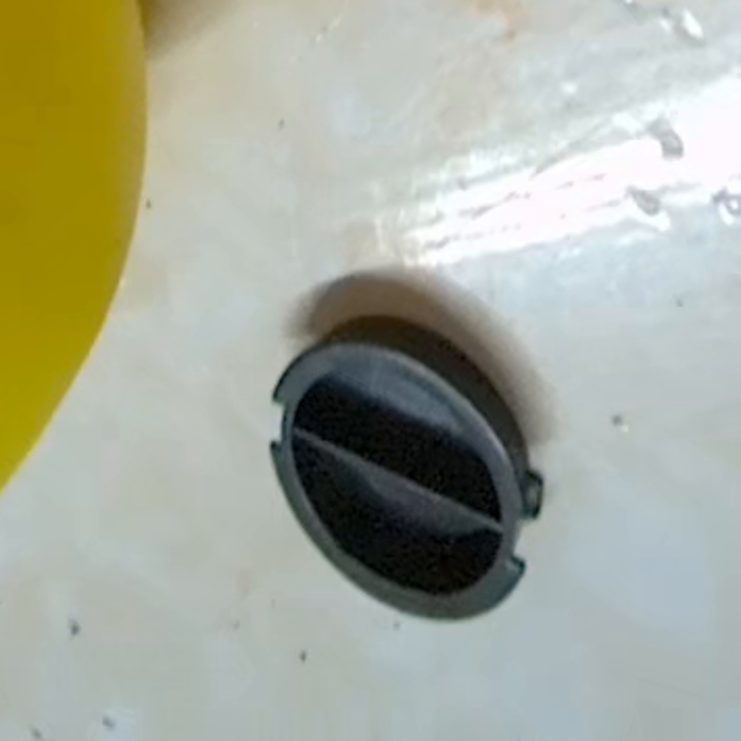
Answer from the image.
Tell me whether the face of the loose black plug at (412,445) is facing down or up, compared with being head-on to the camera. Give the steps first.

Normal (right, down, forward): x=-0.38, y=0.60, z=-0.70
Result: down

